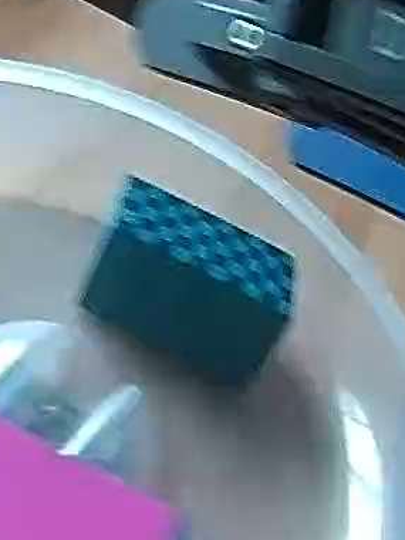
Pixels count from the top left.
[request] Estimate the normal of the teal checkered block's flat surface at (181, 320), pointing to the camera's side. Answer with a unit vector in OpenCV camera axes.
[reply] (-0.12, 0.53, -0.84)
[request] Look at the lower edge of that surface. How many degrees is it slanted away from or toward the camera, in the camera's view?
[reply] 36° away
